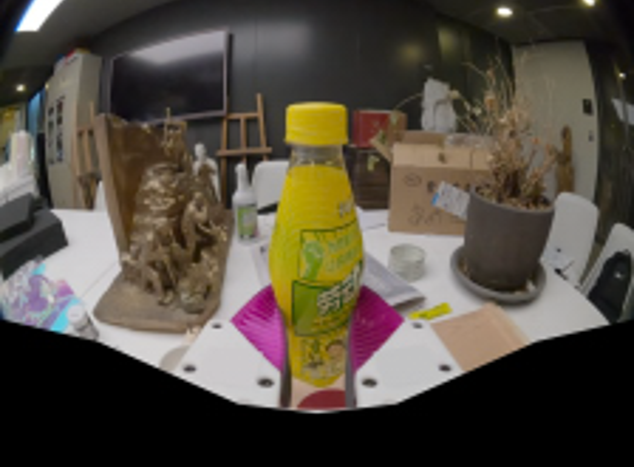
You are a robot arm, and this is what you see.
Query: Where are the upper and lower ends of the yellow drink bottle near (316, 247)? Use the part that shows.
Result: (317, 105) and (316, 386)
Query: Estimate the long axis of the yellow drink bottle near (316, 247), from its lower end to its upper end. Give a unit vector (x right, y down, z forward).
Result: x=0.00, y=-0.94, z=-0.33
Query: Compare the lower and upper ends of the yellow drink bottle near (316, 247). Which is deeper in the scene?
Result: lower
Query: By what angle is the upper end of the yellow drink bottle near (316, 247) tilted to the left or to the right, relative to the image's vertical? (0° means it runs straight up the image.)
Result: 0°
